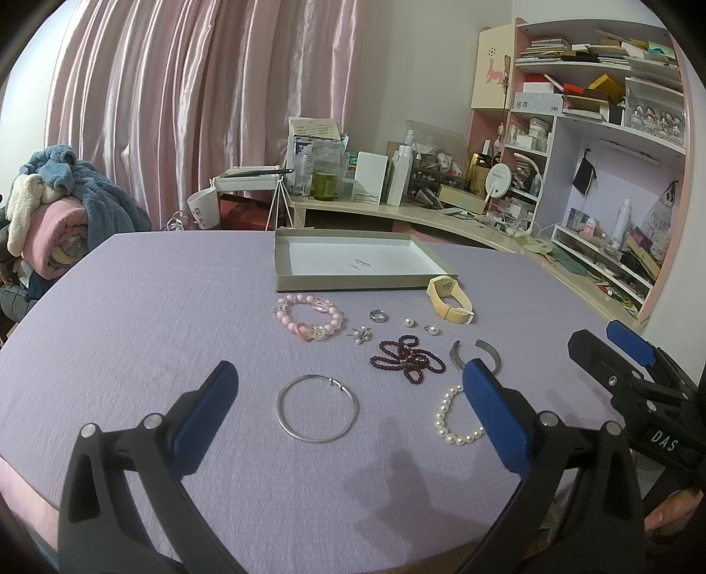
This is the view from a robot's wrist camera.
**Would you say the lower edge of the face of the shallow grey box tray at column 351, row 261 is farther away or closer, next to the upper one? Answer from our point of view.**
closer

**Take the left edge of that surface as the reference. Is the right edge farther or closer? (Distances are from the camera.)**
farther

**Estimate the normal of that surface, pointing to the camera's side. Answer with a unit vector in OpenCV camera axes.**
[0.14, -0.85, -0.52]

